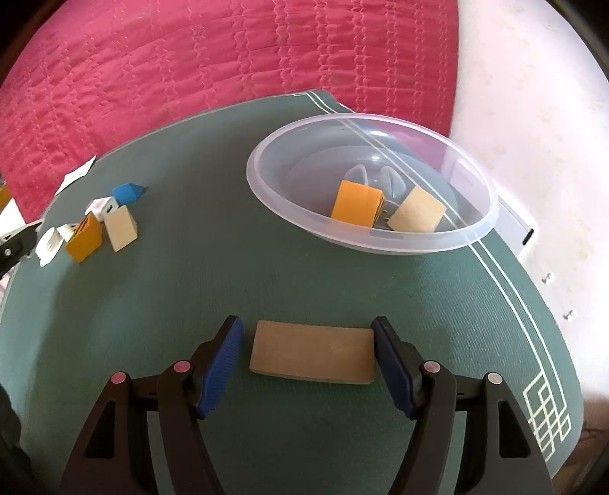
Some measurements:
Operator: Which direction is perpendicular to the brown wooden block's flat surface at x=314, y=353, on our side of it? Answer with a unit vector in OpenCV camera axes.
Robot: [-0.09, -0.61, -0.79]
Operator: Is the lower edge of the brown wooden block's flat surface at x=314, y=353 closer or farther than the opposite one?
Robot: Closer
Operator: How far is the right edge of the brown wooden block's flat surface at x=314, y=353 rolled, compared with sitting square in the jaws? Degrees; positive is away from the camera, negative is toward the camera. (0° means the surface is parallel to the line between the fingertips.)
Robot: -5
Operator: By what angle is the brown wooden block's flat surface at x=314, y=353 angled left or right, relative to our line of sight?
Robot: 3° left
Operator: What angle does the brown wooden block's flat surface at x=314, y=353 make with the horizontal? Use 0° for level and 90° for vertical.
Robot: 3°
